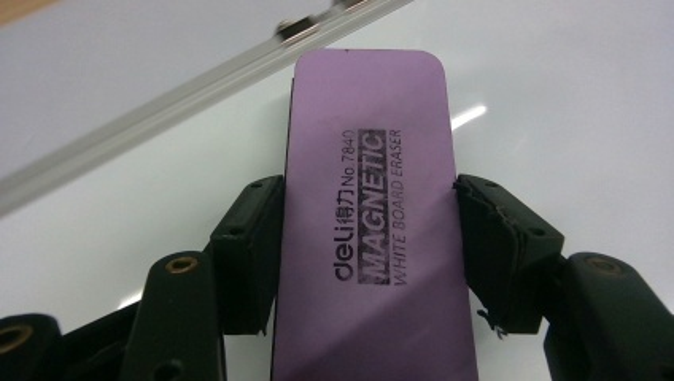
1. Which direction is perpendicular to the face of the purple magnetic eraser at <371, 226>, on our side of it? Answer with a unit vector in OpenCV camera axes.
(-0.01, -0.35, -0.94)
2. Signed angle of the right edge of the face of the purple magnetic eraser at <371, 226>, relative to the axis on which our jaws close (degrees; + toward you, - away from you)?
1
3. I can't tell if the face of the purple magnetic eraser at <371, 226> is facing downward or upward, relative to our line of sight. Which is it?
Up
